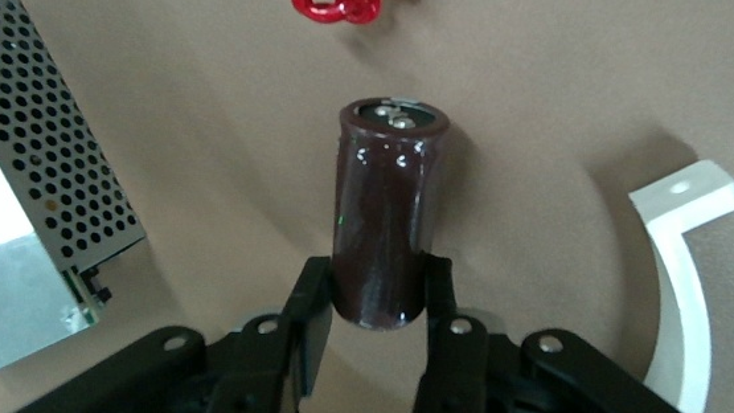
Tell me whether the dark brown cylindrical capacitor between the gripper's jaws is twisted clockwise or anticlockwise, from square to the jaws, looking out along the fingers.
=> clockwise
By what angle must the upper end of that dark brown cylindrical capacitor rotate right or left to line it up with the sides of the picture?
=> turn it 7 degrees left
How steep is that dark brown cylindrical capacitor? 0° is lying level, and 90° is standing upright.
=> 1 degree
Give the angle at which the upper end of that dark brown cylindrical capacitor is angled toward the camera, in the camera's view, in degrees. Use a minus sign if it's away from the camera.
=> 21
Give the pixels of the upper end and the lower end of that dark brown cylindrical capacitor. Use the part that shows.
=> (399, 99) and (371, 328)
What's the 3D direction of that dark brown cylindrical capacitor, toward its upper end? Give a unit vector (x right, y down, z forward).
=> (0.10, -0.93, -0.34)
